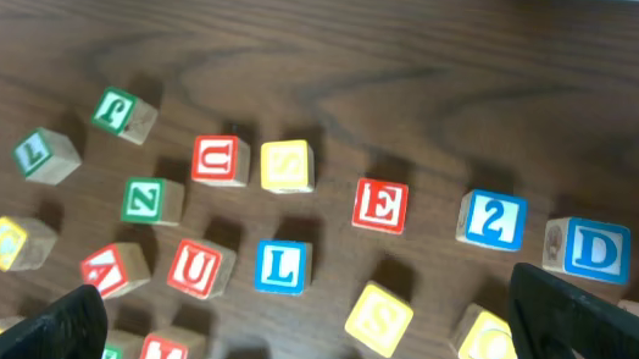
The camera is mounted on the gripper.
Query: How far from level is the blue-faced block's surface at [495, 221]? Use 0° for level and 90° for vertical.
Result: 1°
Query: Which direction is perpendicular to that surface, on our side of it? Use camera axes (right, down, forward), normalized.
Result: (-0.15, -0.16, -0.98)
